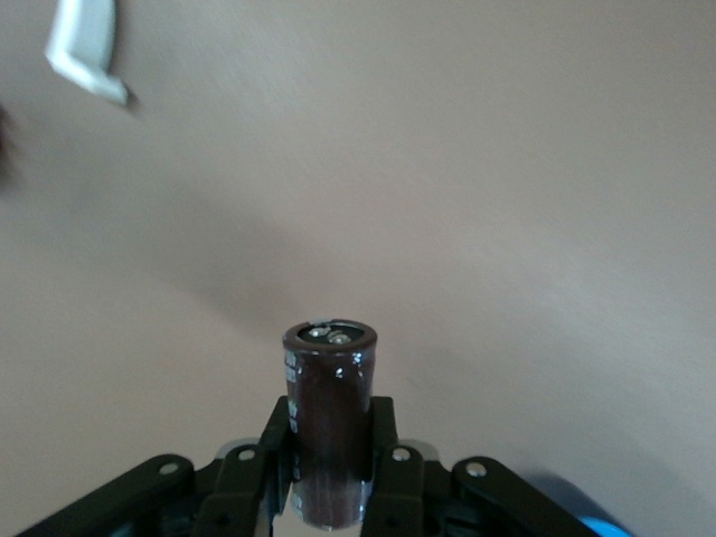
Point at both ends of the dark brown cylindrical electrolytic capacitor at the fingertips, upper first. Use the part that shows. <328, 320> and <333, 529>
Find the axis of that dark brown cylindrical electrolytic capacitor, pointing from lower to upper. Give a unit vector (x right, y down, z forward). (-0.01, -0.98, -0.19)
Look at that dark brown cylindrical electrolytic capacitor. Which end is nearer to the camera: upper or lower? Upper
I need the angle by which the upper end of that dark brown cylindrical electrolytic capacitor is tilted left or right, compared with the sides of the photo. Left by 1°
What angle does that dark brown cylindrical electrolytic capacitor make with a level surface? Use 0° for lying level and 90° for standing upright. 2°
